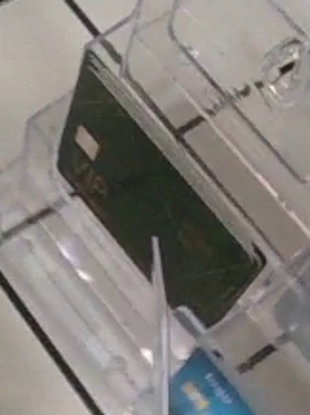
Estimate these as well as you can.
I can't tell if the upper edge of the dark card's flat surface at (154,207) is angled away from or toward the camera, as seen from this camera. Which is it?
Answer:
Toward the camera.
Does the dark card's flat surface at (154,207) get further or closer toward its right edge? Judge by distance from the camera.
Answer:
Closer.
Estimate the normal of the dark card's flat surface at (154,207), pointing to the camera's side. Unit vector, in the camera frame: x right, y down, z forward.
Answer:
[-0.72, 0.34, -0.61]
